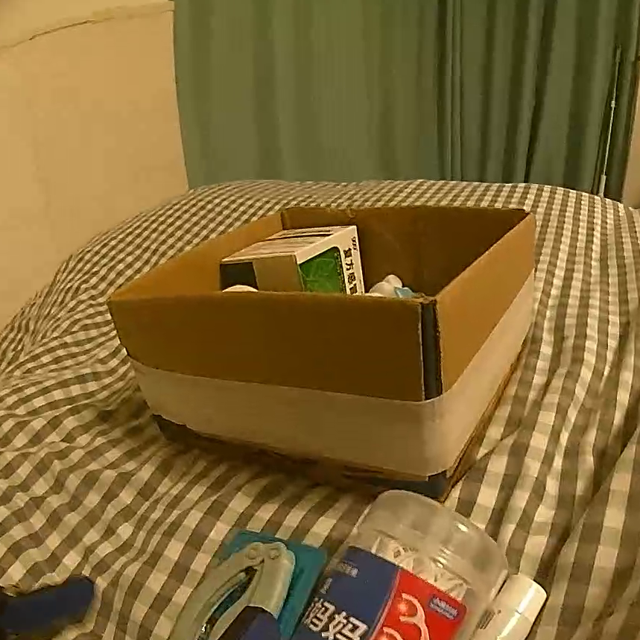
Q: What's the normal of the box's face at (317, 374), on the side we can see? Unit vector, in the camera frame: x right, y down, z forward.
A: (-0.51, 0.40, -0.76)
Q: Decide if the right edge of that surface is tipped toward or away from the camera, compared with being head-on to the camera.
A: Toward the camera
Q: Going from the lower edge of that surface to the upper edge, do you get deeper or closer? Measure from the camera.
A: Closer
